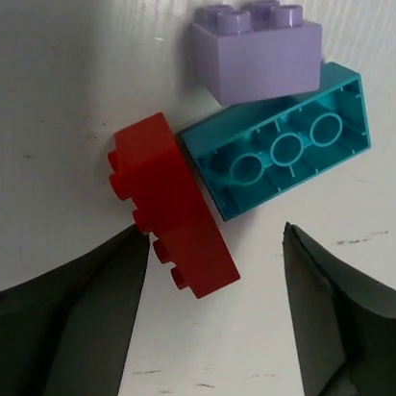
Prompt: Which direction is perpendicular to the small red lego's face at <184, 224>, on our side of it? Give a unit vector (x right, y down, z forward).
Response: (0.22, 0.51, -0.83)

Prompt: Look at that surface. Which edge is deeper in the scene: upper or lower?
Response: lower

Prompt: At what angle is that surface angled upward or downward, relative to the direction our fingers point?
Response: 20° up

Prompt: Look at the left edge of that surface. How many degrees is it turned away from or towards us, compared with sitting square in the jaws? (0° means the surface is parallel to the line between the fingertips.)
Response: 17° towards

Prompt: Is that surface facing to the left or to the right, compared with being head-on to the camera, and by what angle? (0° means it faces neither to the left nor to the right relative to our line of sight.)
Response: 14° right

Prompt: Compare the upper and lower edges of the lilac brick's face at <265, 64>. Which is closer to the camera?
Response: upper

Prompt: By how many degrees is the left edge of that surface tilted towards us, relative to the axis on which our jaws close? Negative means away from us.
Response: 16

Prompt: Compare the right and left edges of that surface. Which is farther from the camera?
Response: right

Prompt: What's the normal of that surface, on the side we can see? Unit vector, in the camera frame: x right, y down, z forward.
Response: (0.20, 0.49, -0.85)

